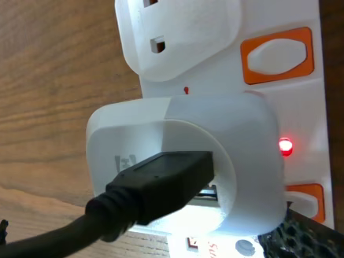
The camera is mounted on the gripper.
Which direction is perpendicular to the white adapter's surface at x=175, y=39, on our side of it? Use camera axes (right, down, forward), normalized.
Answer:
(-0.35, 0.22, -0.91)
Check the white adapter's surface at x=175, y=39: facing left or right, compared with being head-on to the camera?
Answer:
Left.
